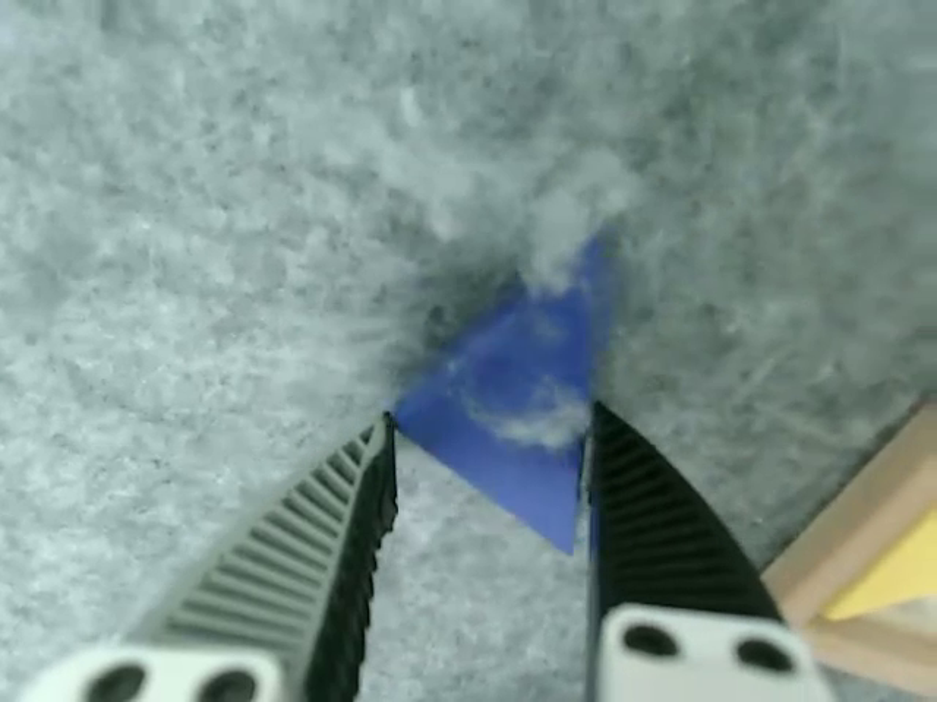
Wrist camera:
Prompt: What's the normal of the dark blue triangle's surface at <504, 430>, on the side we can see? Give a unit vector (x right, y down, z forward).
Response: (-0.03, 0.29, -0.96)

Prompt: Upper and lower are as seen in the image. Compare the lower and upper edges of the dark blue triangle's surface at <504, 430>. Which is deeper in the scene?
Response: Lower.

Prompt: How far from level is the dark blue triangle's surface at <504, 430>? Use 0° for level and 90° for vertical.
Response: 11°.

